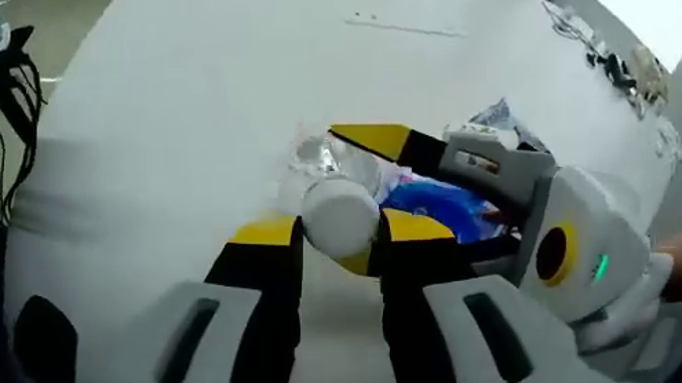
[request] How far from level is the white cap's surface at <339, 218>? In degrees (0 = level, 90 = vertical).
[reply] 29 deg
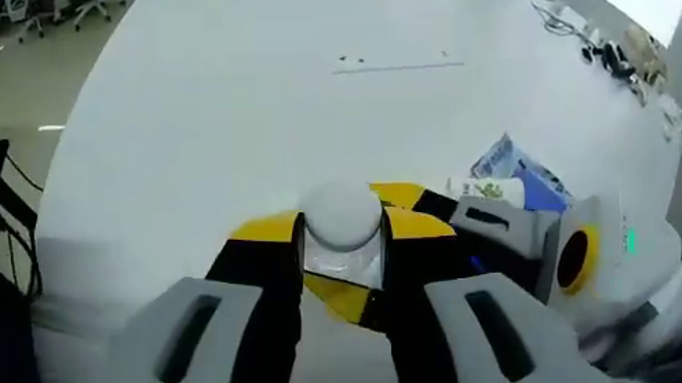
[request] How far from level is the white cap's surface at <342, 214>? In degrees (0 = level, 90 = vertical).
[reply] 18 deg
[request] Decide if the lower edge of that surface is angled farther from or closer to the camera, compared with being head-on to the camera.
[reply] closer
